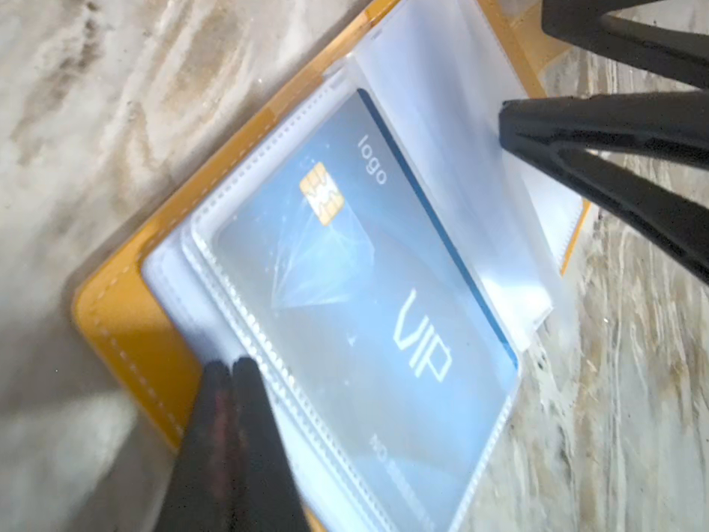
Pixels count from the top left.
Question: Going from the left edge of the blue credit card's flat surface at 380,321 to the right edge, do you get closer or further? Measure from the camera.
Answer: Further.

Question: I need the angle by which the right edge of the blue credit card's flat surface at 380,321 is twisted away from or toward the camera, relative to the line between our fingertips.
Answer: Away by 30 degrees.

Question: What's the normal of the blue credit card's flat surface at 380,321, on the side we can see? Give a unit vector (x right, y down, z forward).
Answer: (0.69, 0.05, -0.72)

